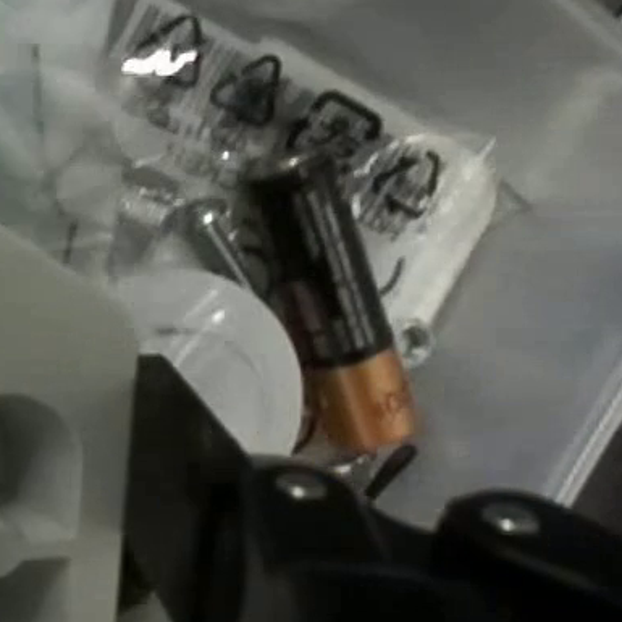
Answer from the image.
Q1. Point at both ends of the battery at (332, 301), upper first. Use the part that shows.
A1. (286, 156) and (380, 449)

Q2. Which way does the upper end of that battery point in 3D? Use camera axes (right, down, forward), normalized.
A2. [-0.28, -0.92, -0.28]

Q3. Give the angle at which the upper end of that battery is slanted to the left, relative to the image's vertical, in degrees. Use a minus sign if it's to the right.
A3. 18

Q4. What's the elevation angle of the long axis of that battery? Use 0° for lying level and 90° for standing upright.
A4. 1°

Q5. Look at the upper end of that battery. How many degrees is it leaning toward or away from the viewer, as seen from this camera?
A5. 16° toward the viewer

